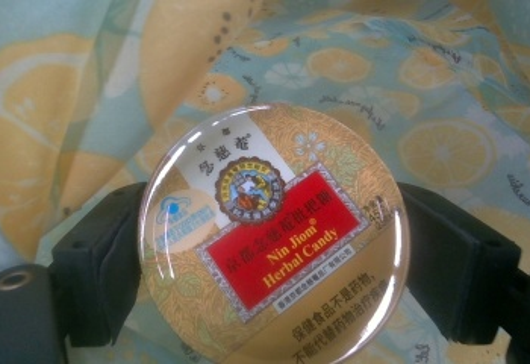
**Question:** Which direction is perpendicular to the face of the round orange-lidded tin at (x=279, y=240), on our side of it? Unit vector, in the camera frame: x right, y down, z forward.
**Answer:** [0.14, -0.27, -0.95]

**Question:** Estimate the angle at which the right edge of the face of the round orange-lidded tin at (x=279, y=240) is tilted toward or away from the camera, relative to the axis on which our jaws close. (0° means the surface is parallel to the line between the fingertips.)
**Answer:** 4 degrees away from the camera

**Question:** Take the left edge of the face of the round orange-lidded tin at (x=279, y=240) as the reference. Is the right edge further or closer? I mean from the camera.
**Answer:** Further

